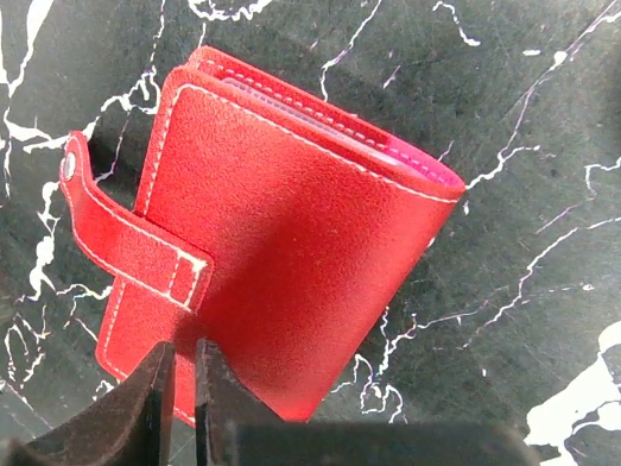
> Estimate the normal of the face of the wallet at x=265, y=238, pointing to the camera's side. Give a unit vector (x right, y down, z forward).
[-0.16, 0.39, -0.91]
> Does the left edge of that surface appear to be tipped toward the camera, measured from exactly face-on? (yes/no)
no
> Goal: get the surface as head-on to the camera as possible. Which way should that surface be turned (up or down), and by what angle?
turn it up by 24 degrees
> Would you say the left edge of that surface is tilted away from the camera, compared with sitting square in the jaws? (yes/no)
yes
